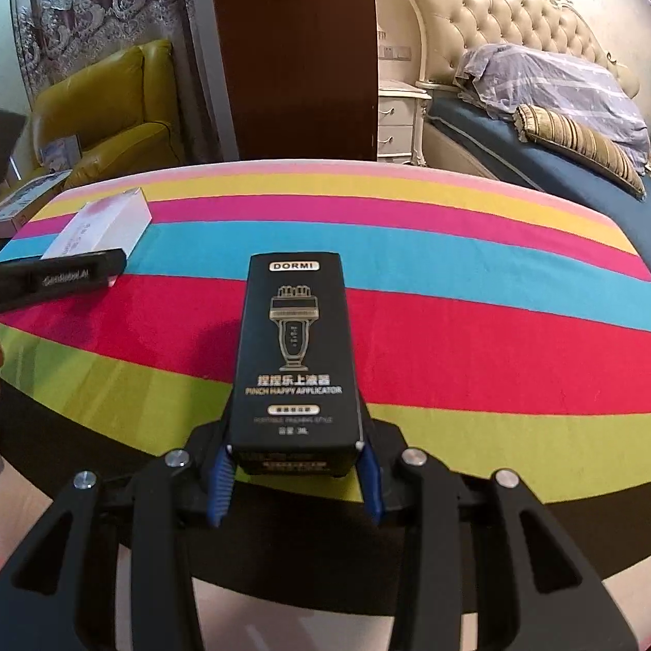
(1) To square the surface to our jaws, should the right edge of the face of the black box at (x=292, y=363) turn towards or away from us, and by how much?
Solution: turn it 4° away from us
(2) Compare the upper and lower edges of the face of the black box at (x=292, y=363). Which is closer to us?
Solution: lower
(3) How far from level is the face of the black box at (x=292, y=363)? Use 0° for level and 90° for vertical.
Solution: 3°
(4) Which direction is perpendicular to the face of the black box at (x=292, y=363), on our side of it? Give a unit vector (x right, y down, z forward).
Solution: [0.01, -0.59, -0.81]
